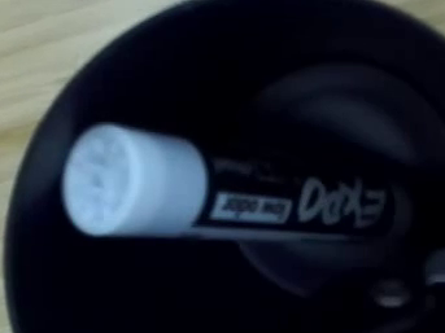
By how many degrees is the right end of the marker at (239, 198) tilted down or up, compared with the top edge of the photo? down by 5 deg
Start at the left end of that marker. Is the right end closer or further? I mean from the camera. further
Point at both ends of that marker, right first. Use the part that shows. (409, 213) and (61, 182)
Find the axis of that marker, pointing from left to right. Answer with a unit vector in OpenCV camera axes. x=0.66, y=0.09, z=0.75
